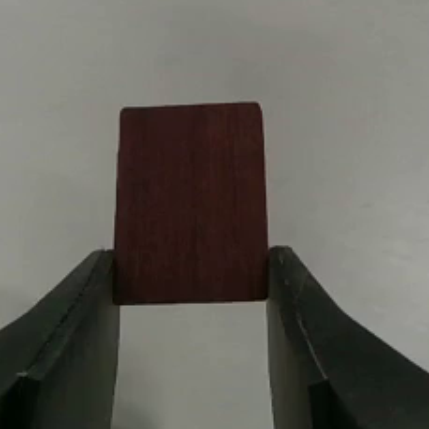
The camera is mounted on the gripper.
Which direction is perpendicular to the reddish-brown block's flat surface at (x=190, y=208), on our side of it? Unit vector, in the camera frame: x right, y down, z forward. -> [-0.10, -0.30, -0.95]
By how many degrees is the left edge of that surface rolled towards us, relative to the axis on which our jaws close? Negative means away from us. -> -5
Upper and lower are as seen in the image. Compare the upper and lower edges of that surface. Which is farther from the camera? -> The upper edge.
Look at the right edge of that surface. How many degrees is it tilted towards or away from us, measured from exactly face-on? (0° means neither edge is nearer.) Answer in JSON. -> {"direction": "towards", "degrees": 8}
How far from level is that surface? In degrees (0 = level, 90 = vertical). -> 44°.
